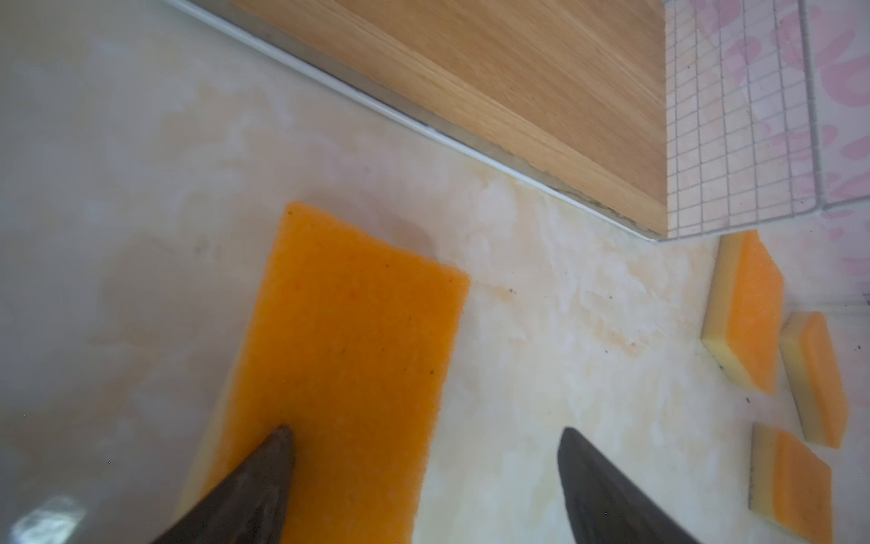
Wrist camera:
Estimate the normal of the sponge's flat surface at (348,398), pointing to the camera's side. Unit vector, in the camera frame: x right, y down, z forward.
[0.36, -0.06, -0.93]
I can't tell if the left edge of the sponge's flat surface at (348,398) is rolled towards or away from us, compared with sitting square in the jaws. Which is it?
towards
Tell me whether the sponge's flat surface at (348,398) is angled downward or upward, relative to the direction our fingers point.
up
